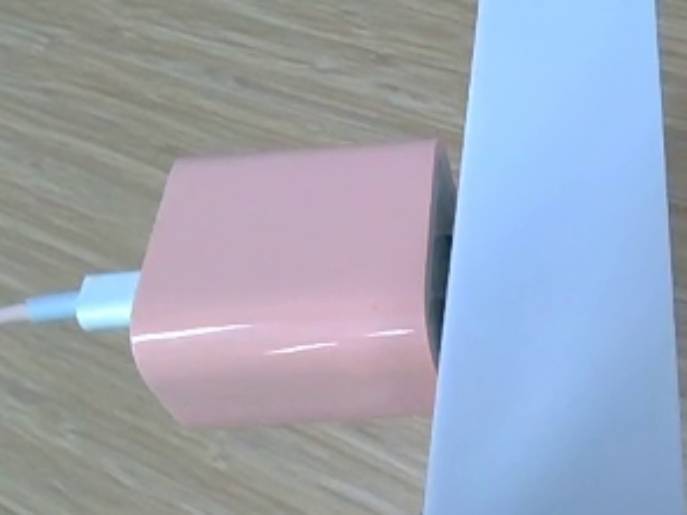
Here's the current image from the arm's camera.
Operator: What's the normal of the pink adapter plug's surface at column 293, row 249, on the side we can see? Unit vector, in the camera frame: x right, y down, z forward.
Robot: (-0.28, -0.63, -0.73)
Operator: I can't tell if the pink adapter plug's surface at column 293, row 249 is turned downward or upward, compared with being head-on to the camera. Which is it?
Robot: Up.
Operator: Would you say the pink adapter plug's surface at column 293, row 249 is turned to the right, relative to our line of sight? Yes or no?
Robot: No.
